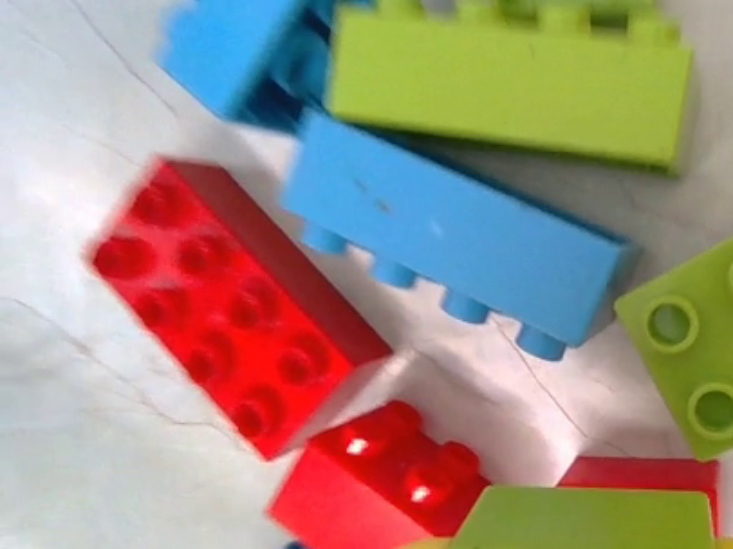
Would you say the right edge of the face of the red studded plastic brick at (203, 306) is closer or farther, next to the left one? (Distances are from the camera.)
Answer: closer
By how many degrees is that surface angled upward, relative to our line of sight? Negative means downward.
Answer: -6
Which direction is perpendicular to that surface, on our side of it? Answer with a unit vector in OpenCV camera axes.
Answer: x=-0.44, y=0.04, z=-0.89
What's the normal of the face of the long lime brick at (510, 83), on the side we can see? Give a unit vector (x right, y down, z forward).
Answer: x=-0.49, y=0.03, z=-0.87
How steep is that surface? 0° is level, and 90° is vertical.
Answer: 1 degree
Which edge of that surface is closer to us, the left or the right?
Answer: right
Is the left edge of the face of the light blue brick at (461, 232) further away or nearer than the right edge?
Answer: further away
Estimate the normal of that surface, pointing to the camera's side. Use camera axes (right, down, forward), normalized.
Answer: x=-0.49, y=0.06, z=-0.87
